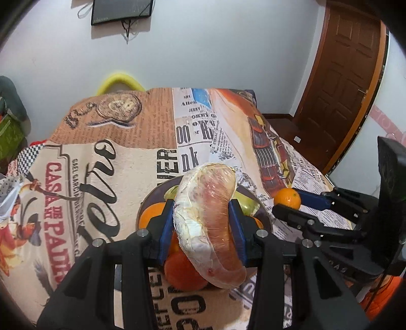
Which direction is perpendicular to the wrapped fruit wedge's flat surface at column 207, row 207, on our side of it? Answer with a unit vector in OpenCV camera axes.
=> (0.35, -0.57, -0.74)
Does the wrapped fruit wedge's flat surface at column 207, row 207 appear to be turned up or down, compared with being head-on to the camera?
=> up
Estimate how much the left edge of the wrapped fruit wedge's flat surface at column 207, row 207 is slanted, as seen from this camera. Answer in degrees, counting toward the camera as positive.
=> 24
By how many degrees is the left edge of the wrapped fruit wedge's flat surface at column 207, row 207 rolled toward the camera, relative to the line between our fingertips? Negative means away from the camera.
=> 20
